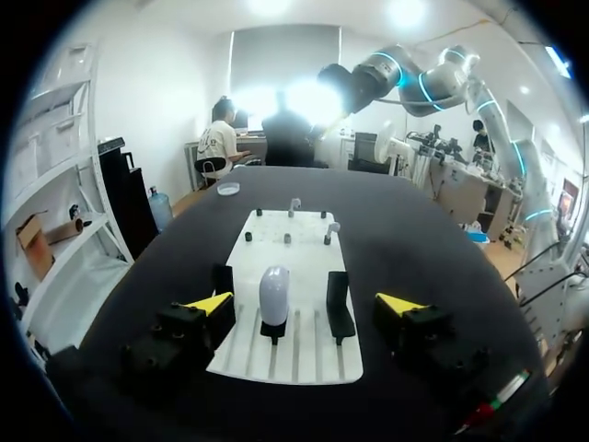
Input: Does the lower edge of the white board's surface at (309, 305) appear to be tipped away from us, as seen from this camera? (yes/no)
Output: No
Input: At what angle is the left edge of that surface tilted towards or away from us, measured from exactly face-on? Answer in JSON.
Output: {"direction": "towards", "degrees": 4}
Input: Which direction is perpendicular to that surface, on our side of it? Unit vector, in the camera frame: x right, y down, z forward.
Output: [0.02, -0.87, -0.50]
